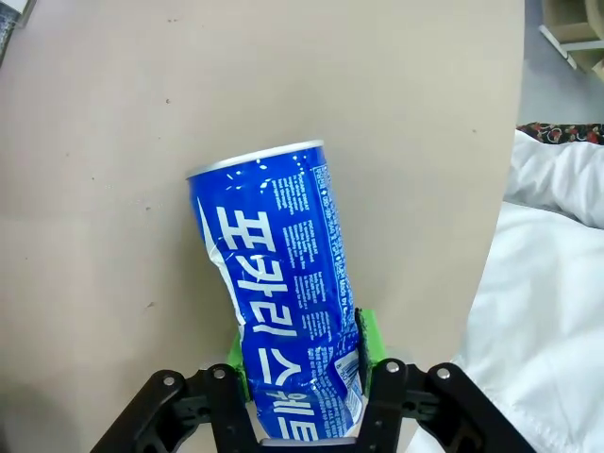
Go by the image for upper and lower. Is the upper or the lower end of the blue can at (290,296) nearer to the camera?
the upper end

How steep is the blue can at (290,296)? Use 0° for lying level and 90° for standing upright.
1 degree

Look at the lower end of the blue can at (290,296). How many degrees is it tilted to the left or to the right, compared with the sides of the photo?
to the right by 13 degrees

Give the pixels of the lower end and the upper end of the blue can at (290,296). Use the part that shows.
(324,440) and (259,151)

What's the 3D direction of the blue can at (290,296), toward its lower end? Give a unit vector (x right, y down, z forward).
[0.19, 0.95, 0.24]

